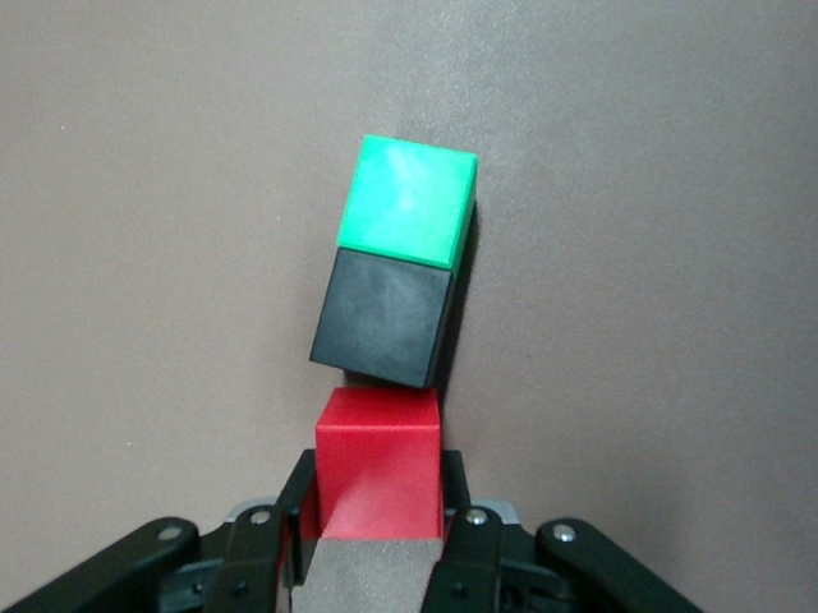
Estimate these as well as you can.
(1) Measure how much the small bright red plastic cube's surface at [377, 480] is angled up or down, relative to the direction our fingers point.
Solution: 2 degrees down.
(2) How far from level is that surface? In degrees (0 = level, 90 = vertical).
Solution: 13 degrees.
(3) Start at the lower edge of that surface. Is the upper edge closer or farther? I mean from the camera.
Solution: Closer.
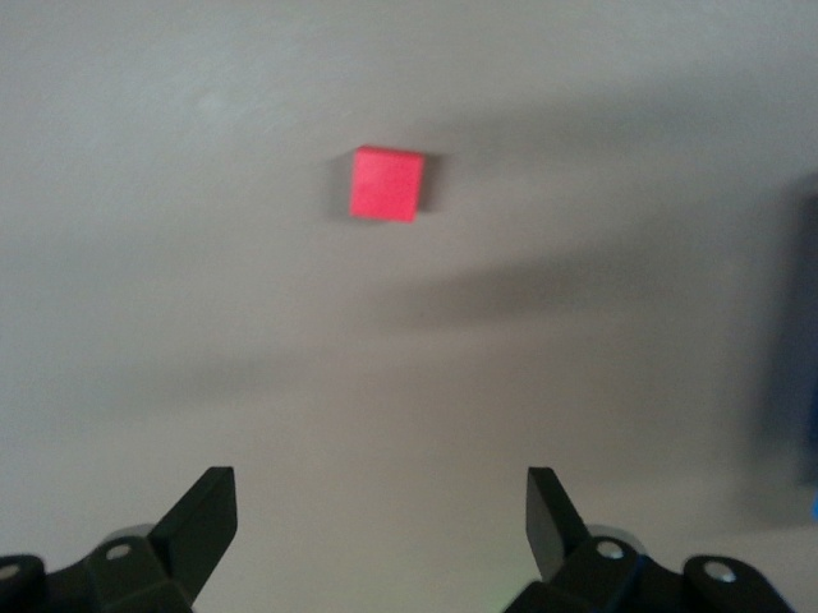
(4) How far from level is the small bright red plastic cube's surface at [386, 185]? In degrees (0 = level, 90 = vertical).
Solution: 6 degrees.
